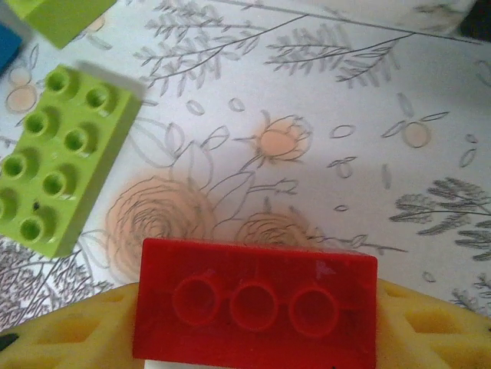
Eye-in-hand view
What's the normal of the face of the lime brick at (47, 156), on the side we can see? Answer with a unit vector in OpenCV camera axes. (-0.05, -0.08, -0.99)
